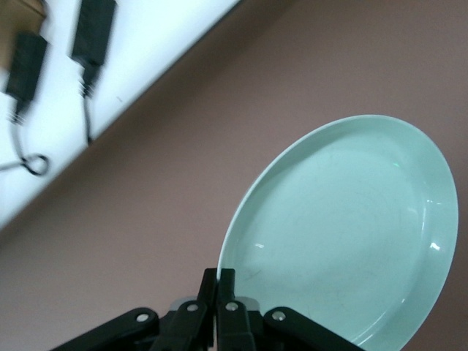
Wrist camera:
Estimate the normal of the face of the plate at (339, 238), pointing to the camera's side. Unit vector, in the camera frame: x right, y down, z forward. [0.26, 0.16, -0.95]
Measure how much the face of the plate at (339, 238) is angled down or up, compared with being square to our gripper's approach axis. 6 degrees down
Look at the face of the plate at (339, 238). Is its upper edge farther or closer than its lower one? closer
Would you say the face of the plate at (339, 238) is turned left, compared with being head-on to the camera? no
